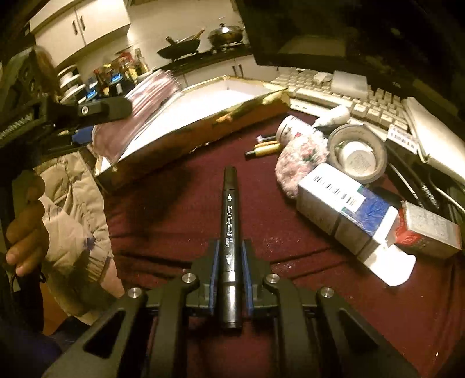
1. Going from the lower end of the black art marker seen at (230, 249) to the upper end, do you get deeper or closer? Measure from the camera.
Deeper
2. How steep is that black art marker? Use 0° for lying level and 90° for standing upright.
4°
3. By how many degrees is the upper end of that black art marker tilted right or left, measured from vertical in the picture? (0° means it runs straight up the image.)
0°
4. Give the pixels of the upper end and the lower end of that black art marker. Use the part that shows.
(230, 166) and (230, 330)
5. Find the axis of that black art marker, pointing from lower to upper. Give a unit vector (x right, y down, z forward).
(0.00, -0.69, 0.72)
